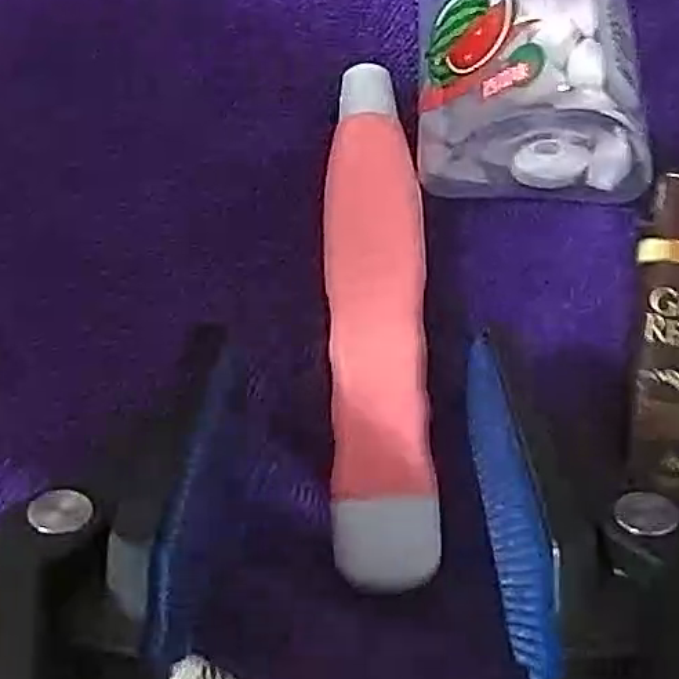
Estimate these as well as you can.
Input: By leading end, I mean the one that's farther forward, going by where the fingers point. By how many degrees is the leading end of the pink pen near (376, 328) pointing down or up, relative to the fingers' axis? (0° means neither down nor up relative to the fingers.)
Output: Up by 47 degrees.
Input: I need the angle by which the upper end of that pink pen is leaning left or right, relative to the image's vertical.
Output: Left by 3 degrees.
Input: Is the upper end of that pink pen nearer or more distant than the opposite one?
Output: More distant.
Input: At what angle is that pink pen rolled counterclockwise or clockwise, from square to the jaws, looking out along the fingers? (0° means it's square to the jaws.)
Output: Counterclockwise by 3 degrees.
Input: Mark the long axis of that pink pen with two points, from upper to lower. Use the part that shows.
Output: (364, 64) and (387, 591)
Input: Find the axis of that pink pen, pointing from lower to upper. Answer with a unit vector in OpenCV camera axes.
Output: (-0.03, -0.97, 0.25)
